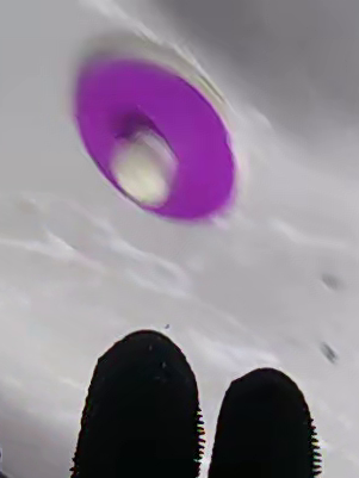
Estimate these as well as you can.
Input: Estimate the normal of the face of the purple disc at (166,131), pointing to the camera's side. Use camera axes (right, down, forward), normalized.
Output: [-0.47, 0.64, -0.61]
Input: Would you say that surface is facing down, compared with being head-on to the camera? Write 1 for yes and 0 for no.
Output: 1
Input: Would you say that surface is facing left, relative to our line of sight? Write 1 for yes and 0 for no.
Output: 1
